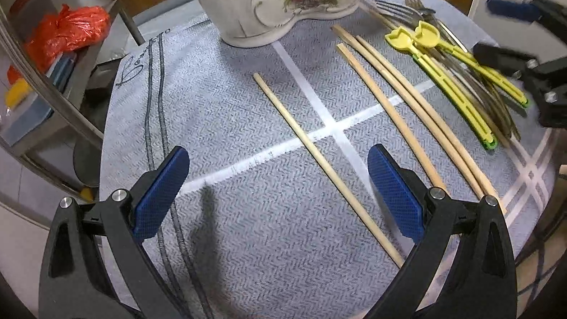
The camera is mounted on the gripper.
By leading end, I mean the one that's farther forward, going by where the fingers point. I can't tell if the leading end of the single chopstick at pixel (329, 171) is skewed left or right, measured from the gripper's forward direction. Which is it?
left
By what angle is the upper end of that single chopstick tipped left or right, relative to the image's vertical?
left by 38°
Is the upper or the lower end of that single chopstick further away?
the upper end
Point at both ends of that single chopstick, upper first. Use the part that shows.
(254, 73) and (403, 265)
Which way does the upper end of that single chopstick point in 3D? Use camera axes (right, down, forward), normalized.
(-0.52, -0.78, 0.35)
